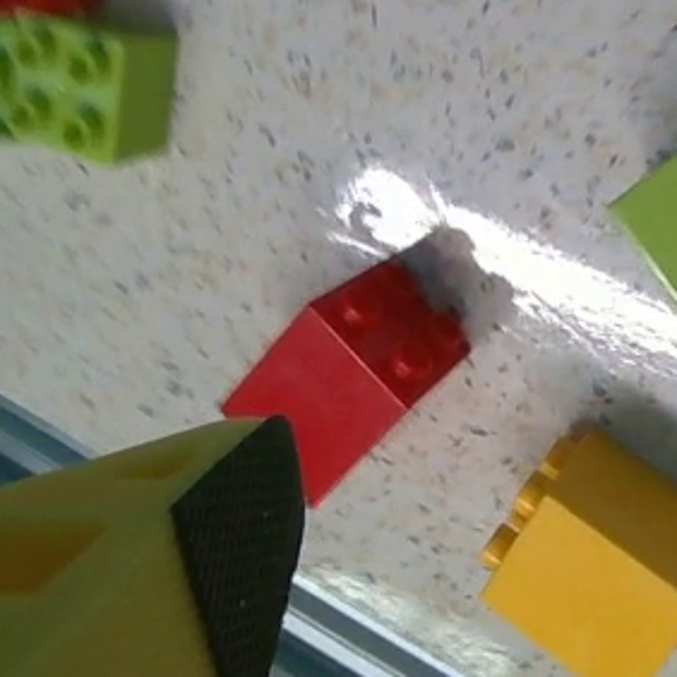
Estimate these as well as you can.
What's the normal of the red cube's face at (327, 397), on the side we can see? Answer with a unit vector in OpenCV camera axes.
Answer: [-0.53, 0.33, -0.78]
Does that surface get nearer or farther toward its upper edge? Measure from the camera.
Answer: nearer
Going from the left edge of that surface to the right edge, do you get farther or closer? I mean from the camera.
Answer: closer
